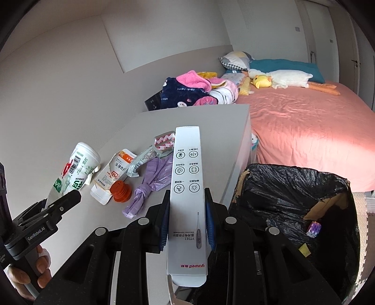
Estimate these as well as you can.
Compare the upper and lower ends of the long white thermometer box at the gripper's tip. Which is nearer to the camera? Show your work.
Ends: lower (186, 286); upper (187, 126)
Axis, upper to lower (right, down, forward): (-0.01, 0.80, -0.60)
Result: The lower end

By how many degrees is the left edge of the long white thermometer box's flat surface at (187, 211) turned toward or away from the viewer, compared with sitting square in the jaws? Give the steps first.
Normal (right, down, forward): (0.01, -0.60, -0.80)
Line between the fingertips: (1.00, 0.00, 0.00)
Result: 1° toward the viewer

